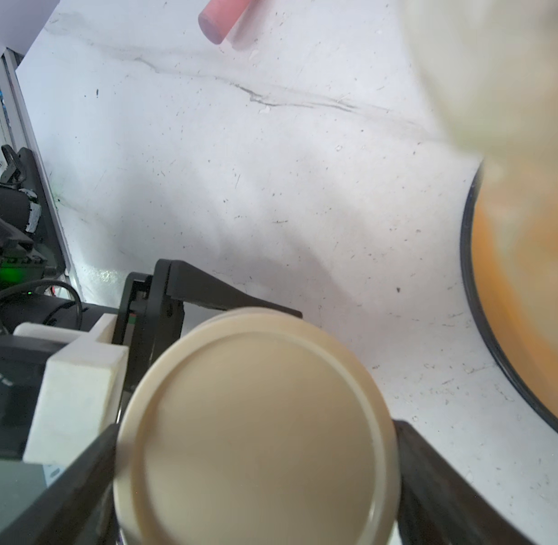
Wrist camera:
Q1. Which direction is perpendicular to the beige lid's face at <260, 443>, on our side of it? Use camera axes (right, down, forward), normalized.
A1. (0.04, -0.05, -1.00)

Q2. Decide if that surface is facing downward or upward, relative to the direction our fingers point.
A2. upward

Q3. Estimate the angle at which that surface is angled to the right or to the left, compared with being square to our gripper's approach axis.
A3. 3 degrees to the left

